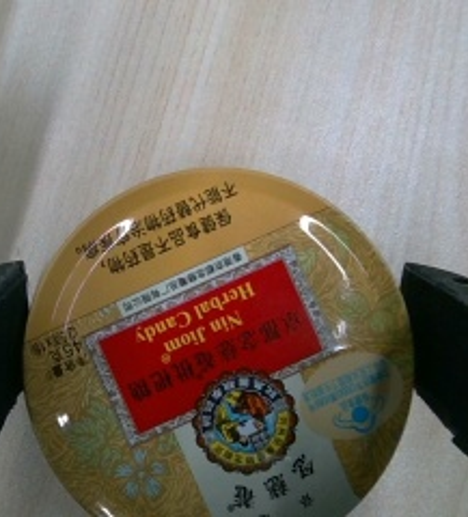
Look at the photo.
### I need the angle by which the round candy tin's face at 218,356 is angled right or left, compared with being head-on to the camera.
right by 7 degrees

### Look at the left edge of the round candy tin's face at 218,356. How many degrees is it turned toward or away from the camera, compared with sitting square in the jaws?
toward by 1 degree

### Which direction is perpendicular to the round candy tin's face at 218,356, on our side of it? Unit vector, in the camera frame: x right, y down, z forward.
(0.14, -0.04, -0.99)

